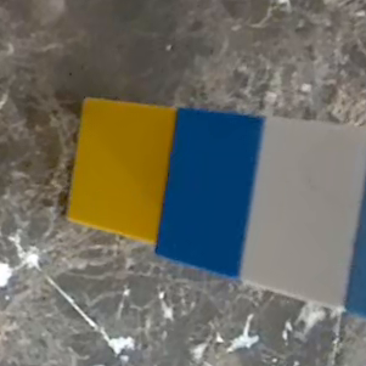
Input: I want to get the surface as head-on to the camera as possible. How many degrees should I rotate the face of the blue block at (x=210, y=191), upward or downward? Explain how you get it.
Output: Normal (right, down, forward): [-0.57, -0.11, -0.81]
Result: Turn it 7 deg downward.
